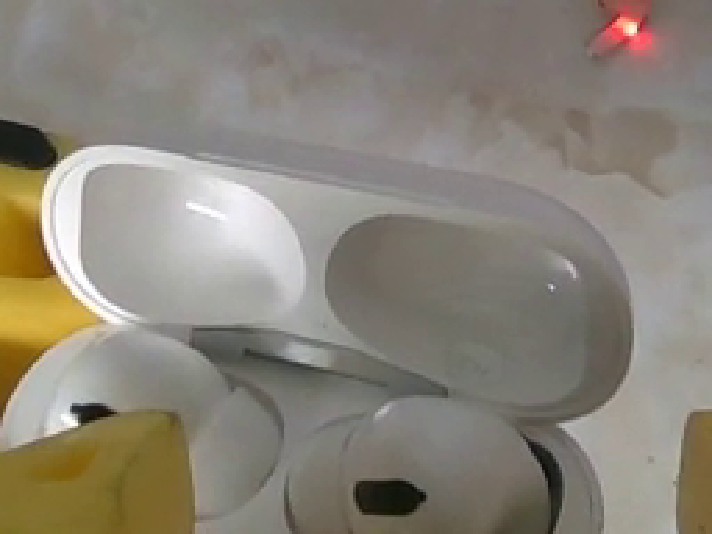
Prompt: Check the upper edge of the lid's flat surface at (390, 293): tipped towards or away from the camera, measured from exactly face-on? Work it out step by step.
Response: Normal (right, down, forward): x=-0.35, y=0.50, z=-0.79
Result: towards

